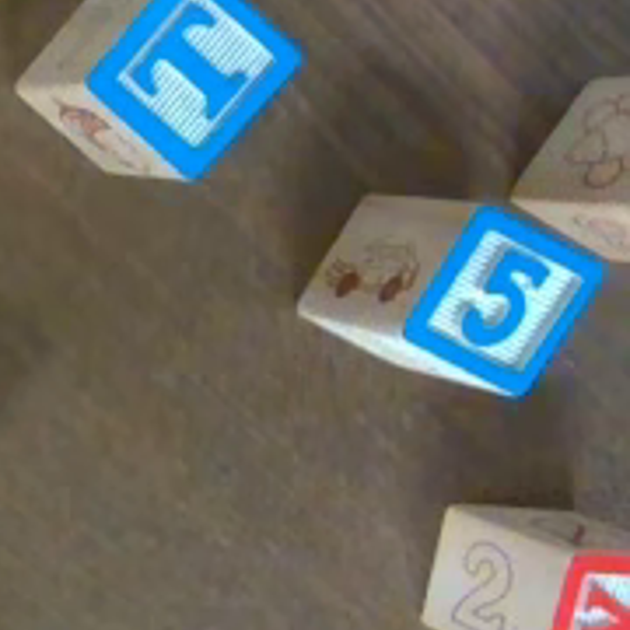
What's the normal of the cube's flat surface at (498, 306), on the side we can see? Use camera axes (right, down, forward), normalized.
[0.57, 0.15, -0.81]
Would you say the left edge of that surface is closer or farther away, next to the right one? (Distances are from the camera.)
closer
